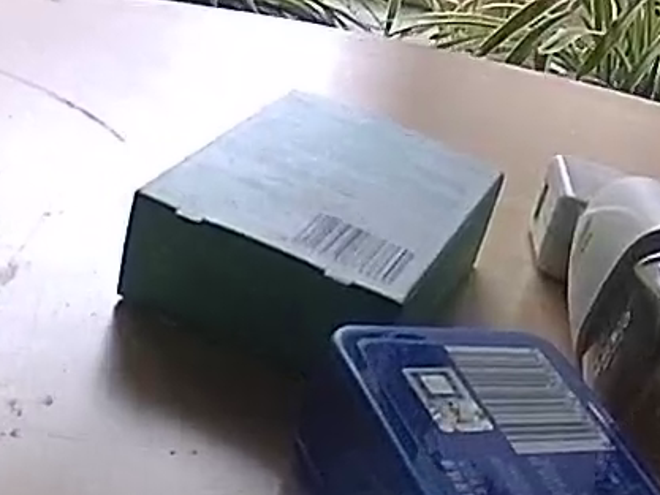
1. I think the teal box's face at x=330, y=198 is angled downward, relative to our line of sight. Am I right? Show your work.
Normal (right, down, forward): (0.25, -0.84, -0.48)
Result: no
